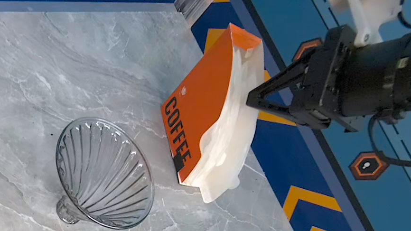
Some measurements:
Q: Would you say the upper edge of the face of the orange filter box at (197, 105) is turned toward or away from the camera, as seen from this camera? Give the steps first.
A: Normal (right, down, forward): x=-0.69, y=-0.19, z=-0.69
Result: away
